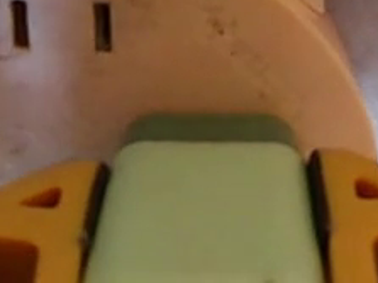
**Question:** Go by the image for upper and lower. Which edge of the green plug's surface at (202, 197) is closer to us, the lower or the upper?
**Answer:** The lower edge

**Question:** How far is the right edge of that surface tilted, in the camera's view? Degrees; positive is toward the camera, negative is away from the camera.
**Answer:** -1

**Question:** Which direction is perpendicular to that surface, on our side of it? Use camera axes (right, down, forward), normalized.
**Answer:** (0.01, -0.88, -0.48)

